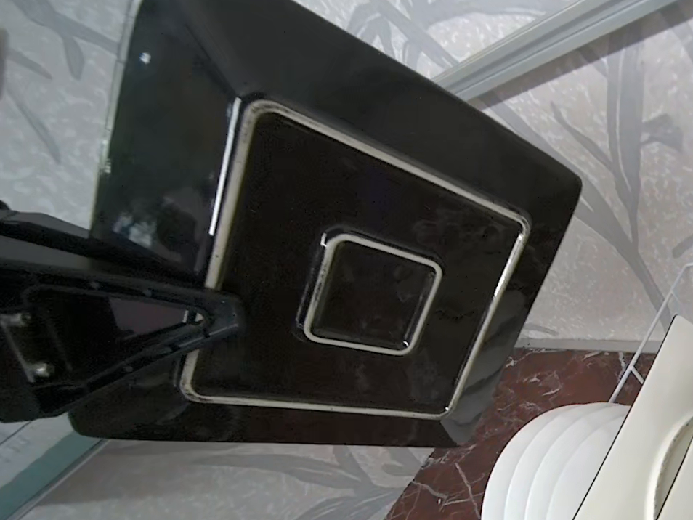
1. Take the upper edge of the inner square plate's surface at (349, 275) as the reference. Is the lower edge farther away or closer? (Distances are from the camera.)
farther away
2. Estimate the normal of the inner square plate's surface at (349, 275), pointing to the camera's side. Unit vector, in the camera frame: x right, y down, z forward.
(0.08, 0.40, -0.91)
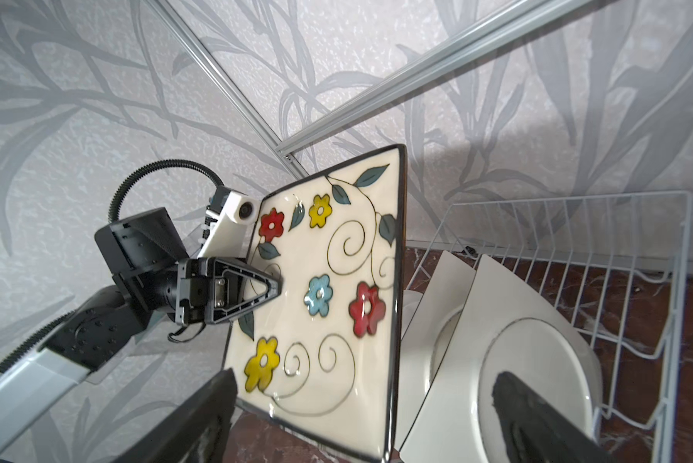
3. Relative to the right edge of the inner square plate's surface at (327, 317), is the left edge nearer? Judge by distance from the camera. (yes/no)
no
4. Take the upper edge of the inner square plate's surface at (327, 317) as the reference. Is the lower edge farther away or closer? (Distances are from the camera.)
closer
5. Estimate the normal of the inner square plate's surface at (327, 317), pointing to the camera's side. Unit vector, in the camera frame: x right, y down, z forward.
(-0.66, -0.33, -0.68)
